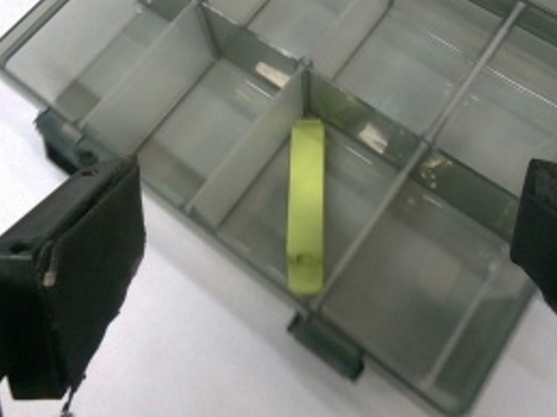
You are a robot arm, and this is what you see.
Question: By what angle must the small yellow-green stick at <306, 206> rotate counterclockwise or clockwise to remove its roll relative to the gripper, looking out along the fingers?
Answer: turn it counterclockwise by 2 deg

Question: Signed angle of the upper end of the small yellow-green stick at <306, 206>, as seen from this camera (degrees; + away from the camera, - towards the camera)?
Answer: 13

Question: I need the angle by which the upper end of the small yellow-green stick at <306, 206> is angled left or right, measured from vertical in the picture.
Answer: right by 1 deg

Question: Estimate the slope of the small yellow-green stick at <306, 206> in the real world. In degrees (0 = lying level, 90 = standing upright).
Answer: 1 deg

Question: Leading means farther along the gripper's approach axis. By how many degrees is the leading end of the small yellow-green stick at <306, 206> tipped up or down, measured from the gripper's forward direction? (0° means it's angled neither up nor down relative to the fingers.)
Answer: up by 54 deg

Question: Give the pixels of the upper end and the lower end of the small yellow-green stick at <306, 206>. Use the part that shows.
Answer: <307, 121> and <304, 293>

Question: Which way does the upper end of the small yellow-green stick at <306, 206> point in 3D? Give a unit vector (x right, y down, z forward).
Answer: (0.04, -0.98, 0.21)

